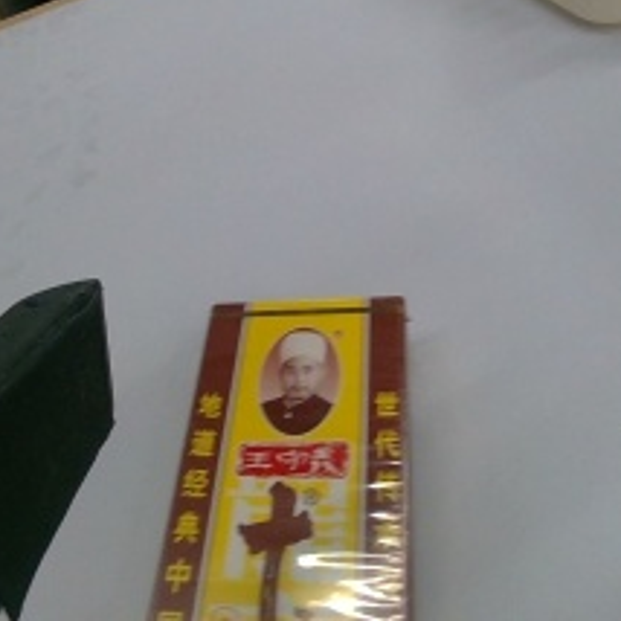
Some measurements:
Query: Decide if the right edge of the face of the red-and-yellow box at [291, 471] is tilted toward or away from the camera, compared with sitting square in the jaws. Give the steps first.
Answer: Normal (right, down, forward): [-0.14, -0.59, -0.80]
Line between the fingertips: [1.00, 0.01, 0.01]
Result: toward the camera
